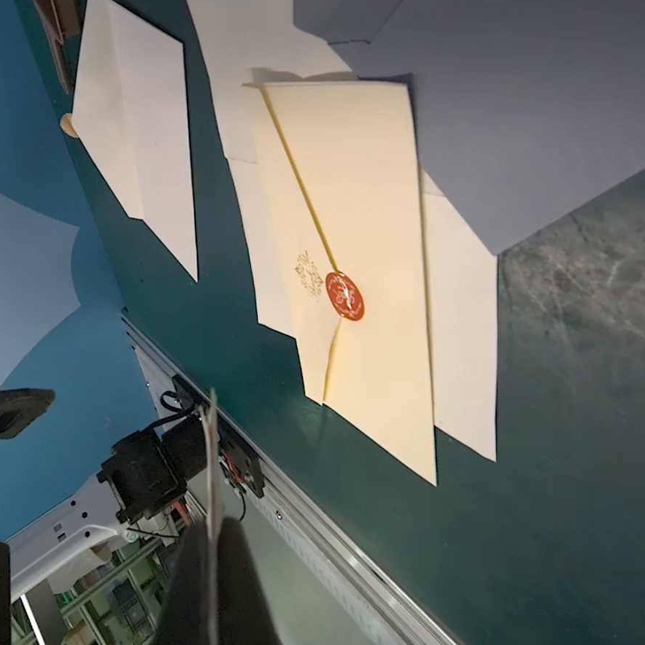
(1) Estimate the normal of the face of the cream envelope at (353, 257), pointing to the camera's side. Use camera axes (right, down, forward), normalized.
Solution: x=-0.71, y=0.48, z=-0.51
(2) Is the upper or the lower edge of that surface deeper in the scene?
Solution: The lower edge
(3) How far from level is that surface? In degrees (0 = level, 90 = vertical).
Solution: 1°
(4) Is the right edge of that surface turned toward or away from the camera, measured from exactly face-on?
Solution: Toward the camera
